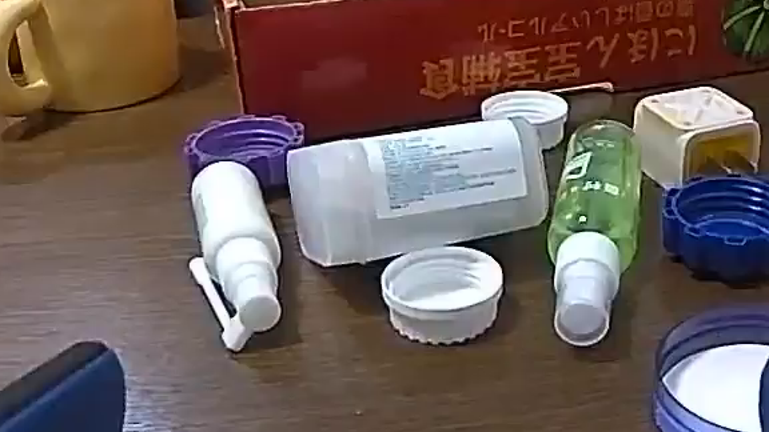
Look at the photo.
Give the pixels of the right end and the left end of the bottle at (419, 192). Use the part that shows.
(543, 161) and (294, 222)
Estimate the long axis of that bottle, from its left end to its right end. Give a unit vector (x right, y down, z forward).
(0.95, -0.23, 0.20)
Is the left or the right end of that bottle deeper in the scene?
The right end.
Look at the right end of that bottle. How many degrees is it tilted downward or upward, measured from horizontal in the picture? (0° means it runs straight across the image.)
14° upward.
